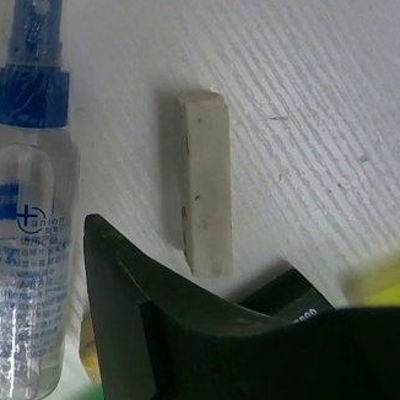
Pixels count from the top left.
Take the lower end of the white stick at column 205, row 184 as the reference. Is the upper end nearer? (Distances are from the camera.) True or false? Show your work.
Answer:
Ends: upper column 200, row 90; lower column 209, row 280
Axis, lower to upper (right, down, forward): [-0.03, -0.94, -0.35]
Result: True.
